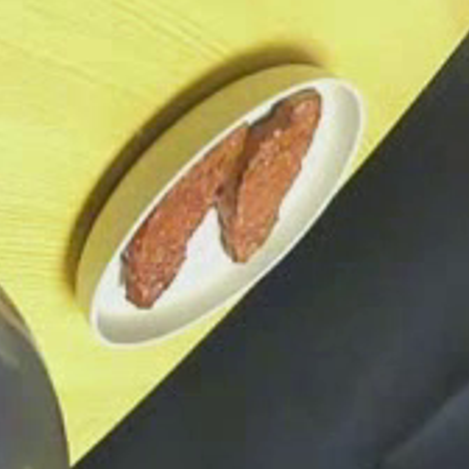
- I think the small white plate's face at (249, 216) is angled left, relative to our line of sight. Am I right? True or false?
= false
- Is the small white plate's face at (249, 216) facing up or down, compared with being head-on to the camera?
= down
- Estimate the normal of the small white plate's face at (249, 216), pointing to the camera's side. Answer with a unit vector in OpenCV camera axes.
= [0.69, 0.63, -0.36]
